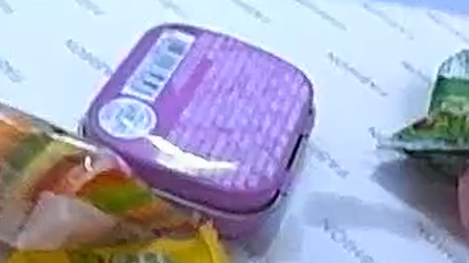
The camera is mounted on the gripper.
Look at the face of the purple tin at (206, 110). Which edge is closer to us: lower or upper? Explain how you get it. Normal (right, down, forward): x=0.24, y=-0.73, z=-0.64
Result: Lower.
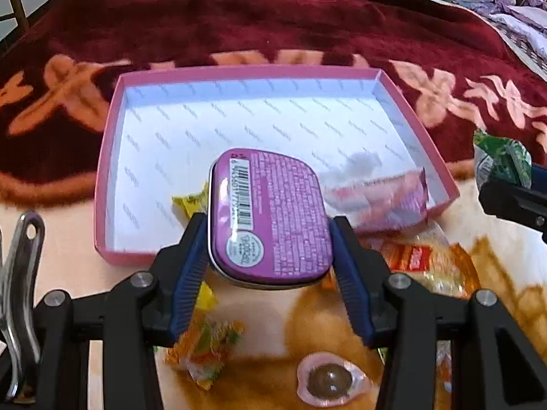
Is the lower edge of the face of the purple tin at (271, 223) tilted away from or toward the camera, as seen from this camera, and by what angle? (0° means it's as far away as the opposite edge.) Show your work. Normal (right, down, forward): x=0.30, y=-0.49, z=-0.82
Result: Toward by 27°.
